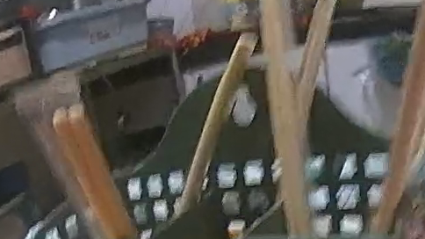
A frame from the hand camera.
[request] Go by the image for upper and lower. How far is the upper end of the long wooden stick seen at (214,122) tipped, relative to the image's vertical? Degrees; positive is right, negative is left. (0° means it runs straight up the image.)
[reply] 20
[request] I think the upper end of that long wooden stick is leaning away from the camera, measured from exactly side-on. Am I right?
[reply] No.
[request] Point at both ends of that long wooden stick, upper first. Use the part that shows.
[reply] (250,32) and (184,215)
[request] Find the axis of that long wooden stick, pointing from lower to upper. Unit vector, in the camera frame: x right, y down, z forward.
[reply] [0.29, -0.94, -0.17]
